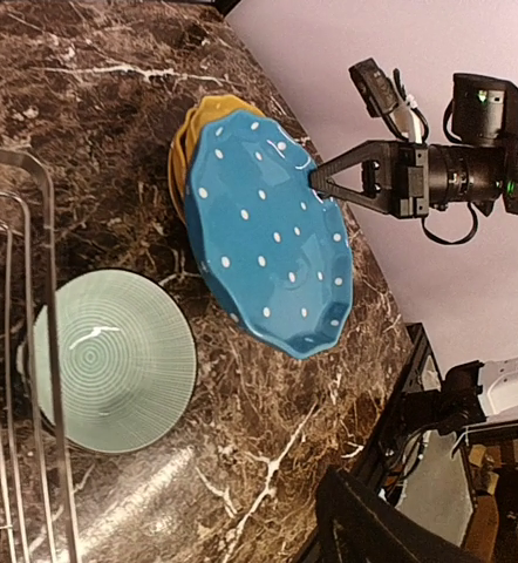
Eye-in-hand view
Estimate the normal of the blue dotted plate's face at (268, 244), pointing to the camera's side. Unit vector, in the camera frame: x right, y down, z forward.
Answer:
(0.75, -0.22, -0.63)
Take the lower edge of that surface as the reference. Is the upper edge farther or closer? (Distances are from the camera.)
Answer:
Farther
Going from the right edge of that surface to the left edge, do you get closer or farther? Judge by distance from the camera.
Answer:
Closer
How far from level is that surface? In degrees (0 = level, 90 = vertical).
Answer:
4 degrees
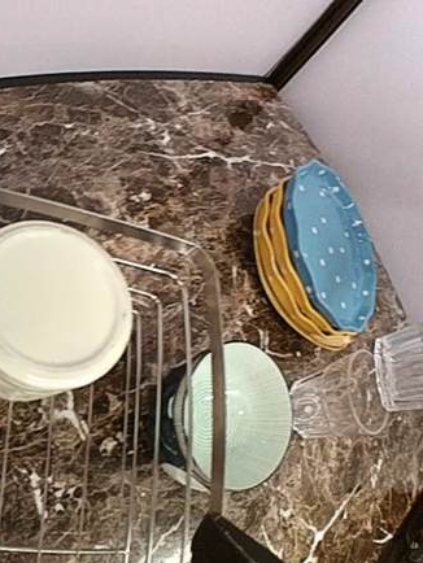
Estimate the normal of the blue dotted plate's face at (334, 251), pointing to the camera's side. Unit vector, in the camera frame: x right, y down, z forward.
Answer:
(0.71, -0.21, -0.67)
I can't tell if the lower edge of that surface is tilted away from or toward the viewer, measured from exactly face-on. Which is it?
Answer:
Toward
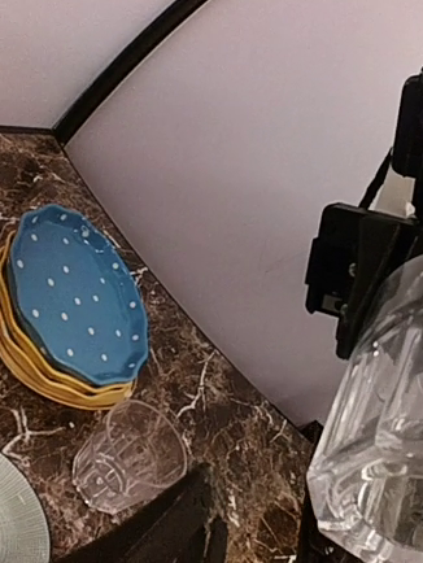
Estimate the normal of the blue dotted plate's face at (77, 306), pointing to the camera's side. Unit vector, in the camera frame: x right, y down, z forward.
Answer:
(0.81, -0.45, -0.37)
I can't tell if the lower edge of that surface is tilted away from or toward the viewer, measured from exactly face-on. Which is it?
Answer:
Toward
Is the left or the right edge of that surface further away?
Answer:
Right
